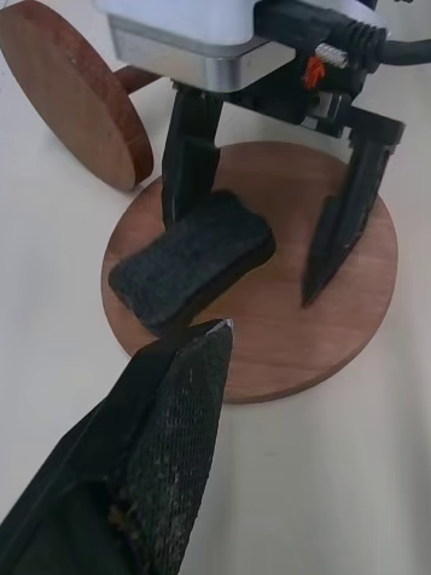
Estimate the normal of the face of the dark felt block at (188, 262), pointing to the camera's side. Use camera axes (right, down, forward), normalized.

x=-0.22, y=-0.47, z=-0.85

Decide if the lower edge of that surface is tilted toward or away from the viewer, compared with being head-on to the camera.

toward

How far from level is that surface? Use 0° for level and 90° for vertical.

3°

